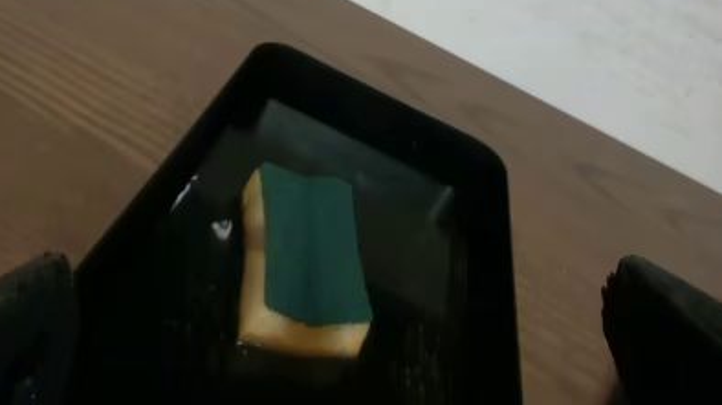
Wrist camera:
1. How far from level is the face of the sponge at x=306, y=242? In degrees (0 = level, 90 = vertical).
4 deg
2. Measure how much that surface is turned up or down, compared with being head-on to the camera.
Up by 37 deg
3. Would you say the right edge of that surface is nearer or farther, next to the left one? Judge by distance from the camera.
Farther
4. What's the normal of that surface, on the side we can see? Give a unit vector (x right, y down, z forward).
[0.40, -0.62, -0.68]
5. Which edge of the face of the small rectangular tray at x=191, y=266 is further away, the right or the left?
Right
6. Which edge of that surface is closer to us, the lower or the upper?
Lower
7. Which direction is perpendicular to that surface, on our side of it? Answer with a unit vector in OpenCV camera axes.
[0.42, -0.66, -0.63]
